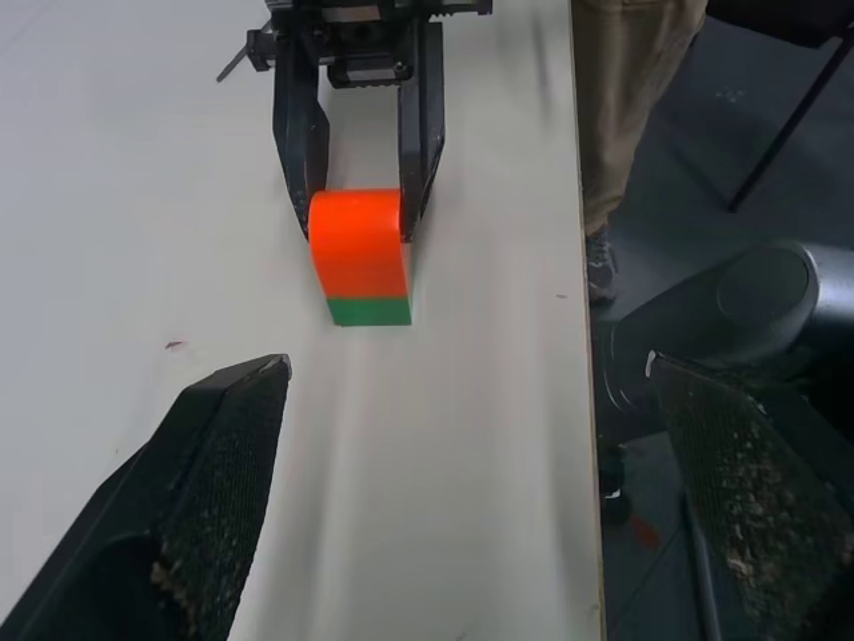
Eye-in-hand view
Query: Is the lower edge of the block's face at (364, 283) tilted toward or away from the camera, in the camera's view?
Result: away from the camera
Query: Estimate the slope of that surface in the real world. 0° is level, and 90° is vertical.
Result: 87°
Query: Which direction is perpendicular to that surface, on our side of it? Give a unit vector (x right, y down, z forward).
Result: [0.02, 0.82, -0.58]
